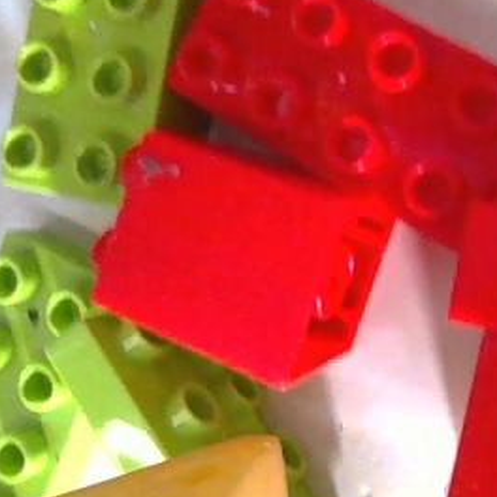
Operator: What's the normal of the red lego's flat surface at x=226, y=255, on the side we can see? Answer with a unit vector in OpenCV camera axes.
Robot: (-0.46, 0.06, -0.89)
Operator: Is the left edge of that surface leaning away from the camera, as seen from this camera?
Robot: yes
